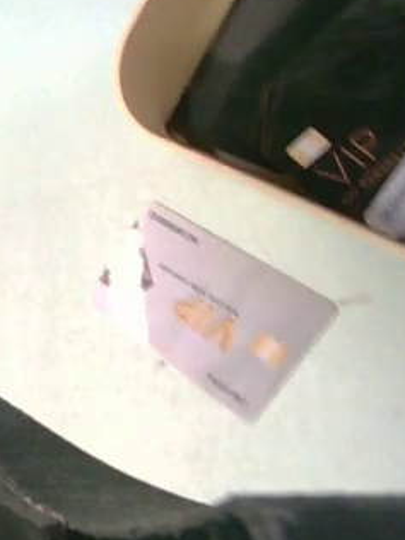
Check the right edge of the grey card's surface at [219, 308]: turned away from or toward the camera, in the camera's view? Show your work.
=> Normal (right, down, forward): x=-0.38, y=-0.15, z=-0.91
Result: toward
